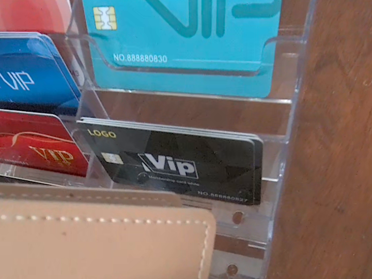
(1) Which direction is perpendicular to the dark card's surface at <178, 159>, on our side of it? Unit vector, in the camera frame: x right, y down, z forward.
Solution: x=-0.26, y=0.79, z=-0.55
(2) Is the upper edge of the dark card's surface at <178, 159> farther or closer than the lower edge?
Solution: closer
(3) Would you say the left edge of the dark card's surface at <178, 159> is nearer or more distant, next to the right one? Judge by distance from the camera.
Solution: more distant
